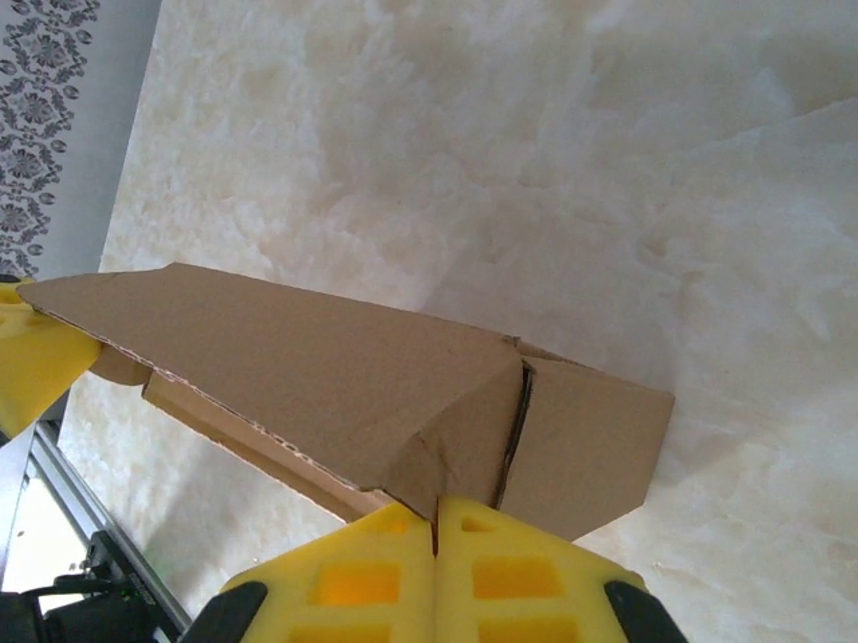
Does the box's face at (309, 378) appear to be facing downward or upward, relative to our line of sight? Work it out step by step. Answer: Normal (right, down, forward): [-0.03, -0.93, -0.36]
Result: Upward.
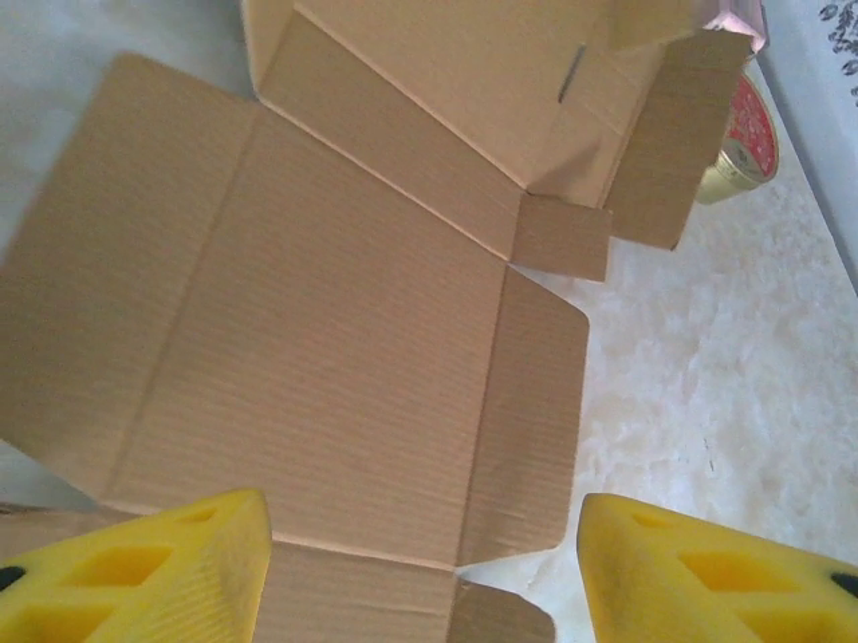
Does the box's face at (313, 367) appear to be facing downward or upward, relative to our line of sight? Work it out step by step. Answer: Normal (right, down, forward): [0.52, -0.22, -0.83]
Result: Upward.
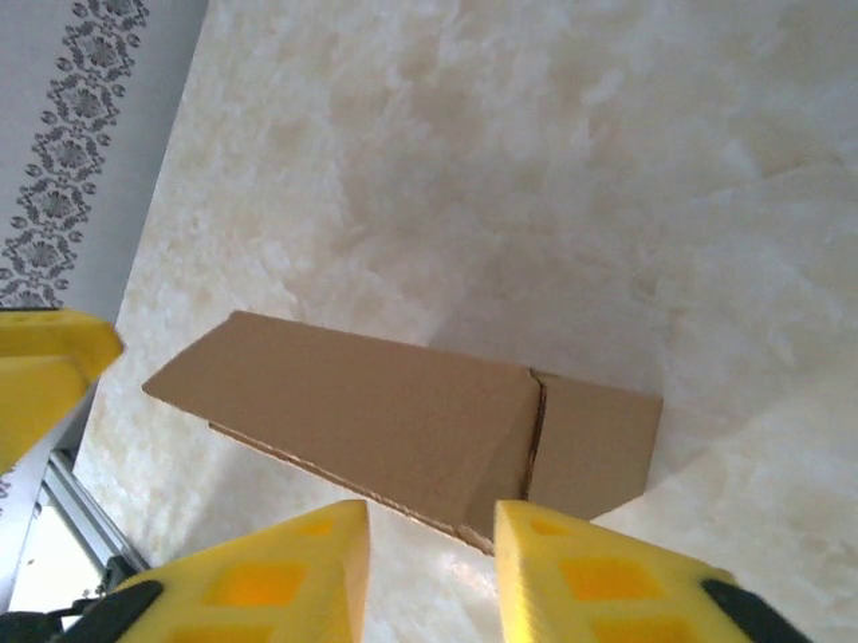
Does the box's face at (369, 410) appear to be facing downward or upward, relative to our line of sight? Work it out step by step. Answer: Normal (right, down, forward): [-0.32, -0.73, -0.60]
Result: Upward.
